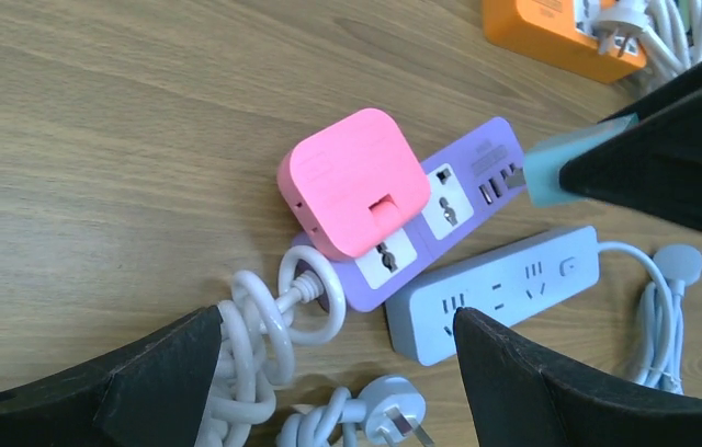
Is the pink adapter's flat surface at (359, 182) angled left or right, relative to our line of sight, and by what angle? Right by 32°.
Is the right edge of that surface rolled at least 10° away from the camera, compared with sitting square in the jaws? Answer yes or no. Yes.
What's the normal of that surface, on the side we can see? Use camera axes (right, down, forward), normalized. [0.49, -0.20, -0.85]
